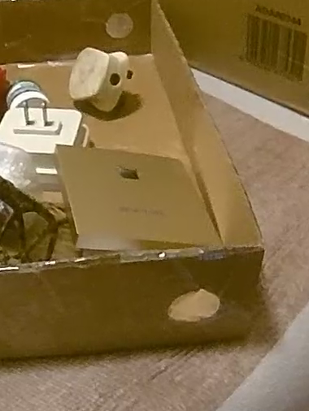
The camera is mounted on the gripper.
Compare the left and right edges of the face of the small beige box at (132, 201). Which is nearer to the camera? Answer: the left edge
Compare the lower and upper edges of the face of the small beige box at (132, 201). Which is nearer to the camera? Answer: the lower edge
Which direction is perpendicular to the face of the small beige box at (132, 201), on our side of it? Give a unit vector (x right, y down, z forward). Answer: x=0.31, y=-0.78, z=-0.55
